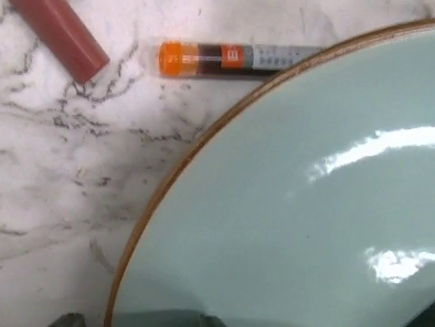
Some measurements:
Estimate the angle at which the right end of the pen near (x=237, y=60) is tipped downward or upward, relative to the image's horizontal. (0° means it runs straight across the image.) 2 degrees upward
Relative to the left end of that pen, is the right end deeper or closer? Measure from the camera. deeper
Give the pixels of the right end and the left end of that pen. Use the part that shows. (x=320, y=58) and (x=158, y=62)
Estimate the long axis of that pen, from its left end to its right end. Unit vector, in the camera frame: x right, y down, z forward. [0.94, -0.06, 0.33]
